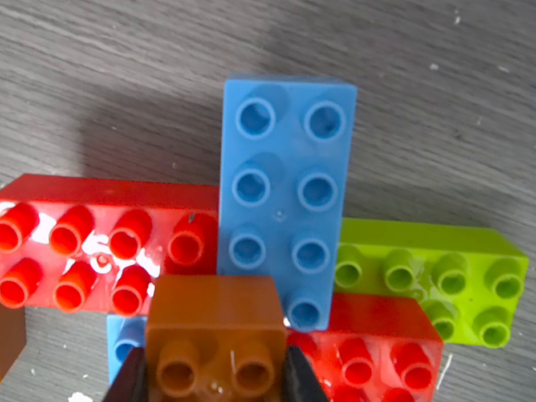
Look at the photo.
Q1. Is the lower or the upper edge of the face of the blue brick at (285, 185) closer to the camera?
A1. Upper

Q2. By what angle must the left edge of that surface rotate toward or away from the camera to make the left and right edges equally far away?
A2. Turn it 7 deg away from the camera

